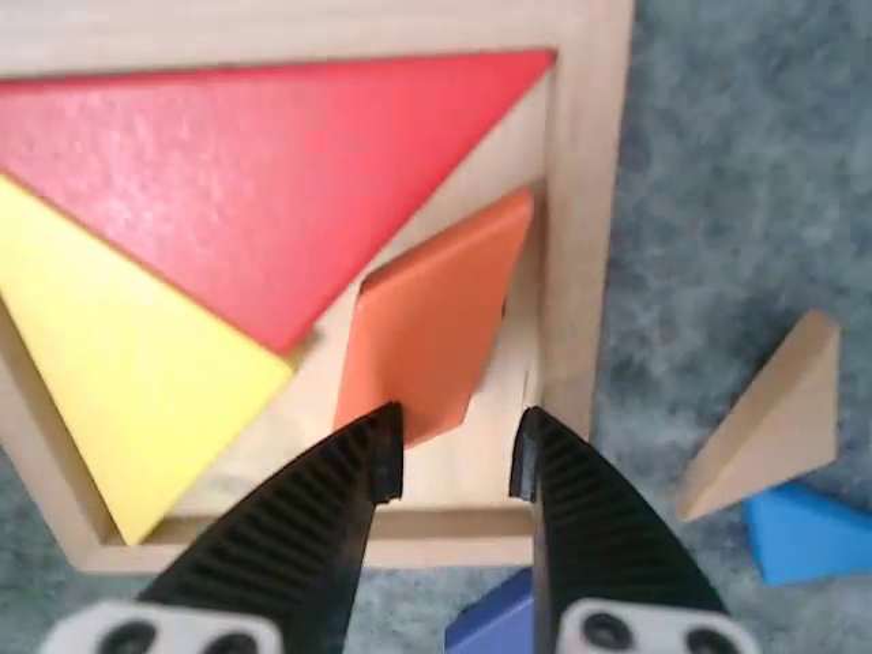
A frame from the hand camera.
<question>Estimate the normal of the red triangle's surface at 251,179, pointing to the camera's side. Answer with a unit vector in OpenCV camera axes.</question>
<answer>(-0.03, 0.53, -0.85)</answer>
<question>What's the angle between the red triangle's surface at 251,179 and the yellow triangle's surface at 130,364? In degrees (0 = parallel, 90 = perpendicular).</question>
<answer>1°.</answer>
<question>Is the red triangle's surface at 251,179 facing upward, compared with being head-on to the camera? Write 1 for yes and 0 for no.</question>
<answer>0</answer>
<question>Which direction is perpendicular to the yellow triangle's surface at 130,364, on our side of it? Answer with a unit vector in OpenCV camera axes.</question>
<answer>(-0.03, 0.52, -0.86)</answer>
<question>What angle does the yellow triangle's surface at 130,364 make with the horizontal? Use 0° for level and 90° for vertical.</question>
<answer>2°.</answer>
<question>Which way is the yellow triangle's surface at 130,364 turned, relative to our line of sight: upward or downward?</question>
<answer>Downward.</answer>
